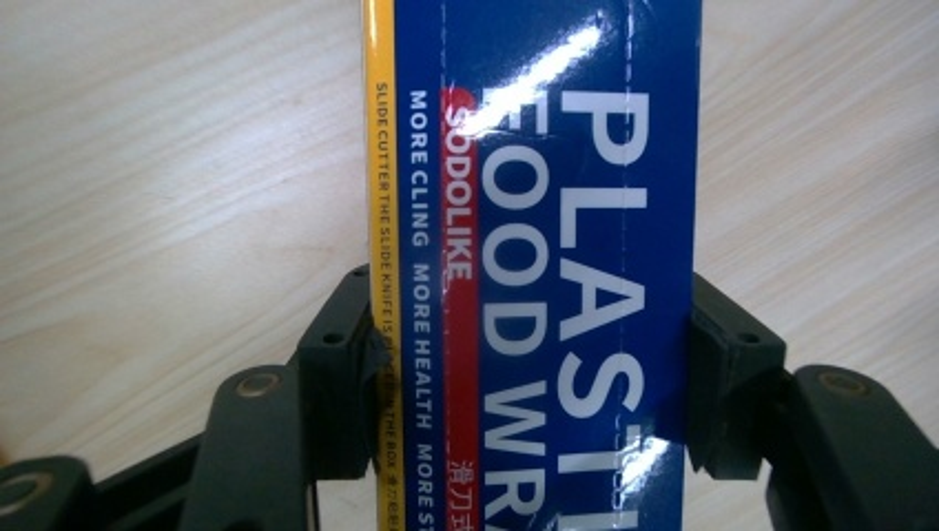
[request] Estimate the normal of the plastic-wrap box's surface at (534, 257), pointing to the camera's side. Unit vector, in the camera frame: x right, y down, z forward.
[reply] (0.08, 0.14, -0.99)
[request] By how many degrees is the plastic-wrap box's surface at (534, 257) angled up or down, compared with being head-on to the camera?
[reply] Down by 8°.
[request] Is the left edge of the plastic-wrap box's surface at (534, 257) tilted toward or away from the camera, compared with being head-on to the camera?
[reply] Toward the camera.
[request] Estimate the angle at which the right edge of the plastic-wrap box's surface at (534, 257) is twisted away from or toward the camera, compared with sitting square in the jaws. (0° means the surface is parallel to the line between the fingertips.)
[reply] Away from the camera by 5°.
